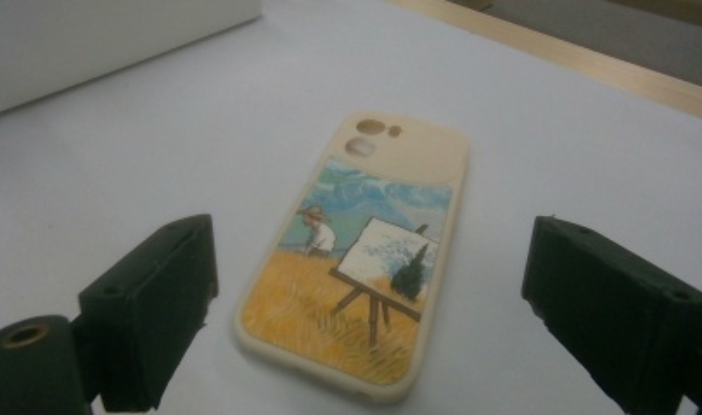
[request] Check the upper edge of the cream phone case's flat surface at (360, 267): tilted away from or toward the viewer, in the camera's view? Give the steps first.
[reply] Normal (right, down, forward): (0.04, -0.65, -0.76)
Result: Away
